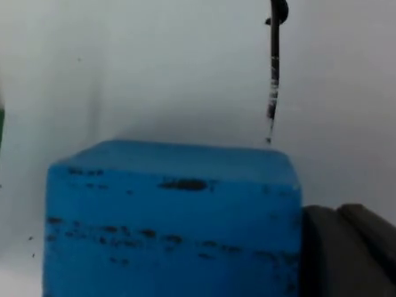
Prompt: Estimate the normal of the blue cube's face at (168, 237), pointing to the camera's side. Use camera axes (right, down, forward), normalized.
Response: [-0.12, 0.05, -0.99]

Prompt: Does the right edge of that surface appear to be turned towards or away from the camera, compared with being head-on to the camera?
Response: towards

